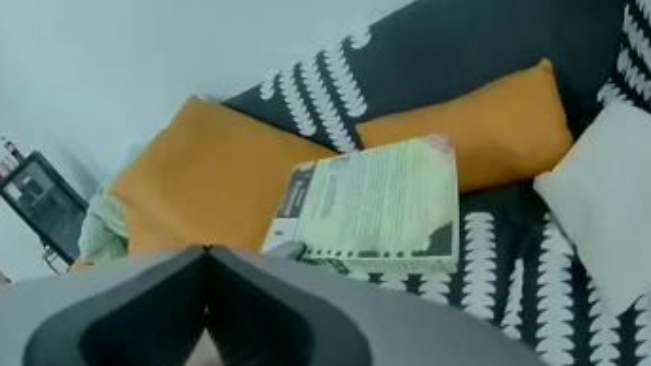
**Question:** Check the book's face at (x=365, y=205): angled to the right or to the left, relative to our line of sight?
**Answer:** left

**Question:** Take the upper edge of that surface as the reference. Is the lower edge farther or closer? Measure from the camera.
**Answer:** closer

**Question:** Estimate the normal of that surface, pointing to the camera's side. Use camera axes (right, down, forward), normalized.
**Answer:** x=-0.50, y=-0.56, z=-0.66

